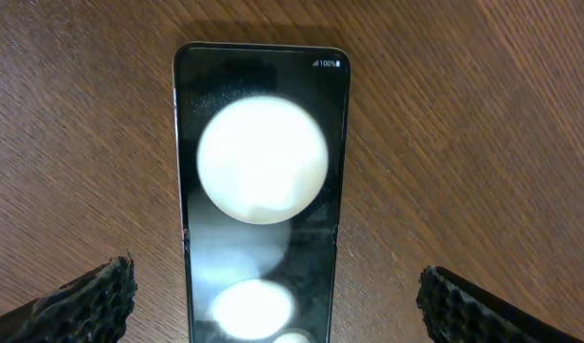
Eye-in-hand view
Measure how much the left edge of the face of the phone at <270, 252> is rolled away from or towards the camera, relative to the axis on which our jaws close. Towards the camera by 7°.
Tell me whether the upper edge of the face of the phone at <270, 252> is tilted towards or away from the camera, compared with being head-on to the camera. Towards the camera.
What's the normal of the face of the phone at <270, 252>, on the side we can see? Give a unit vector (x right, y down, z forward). [0.15, 0.24, -0.96]
